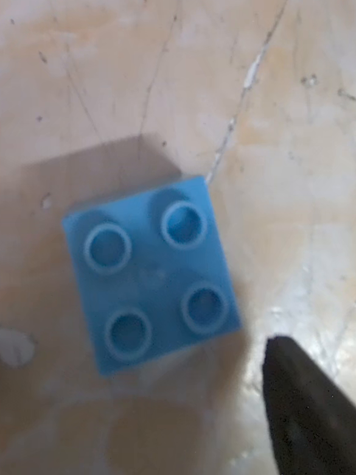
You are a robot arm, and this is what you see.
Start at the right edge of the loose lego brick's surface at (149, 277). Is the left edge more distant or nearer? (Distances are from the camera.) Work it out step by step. Normal (right, down, forward): [0.20, 0.18, -0.96]
Result: nearer
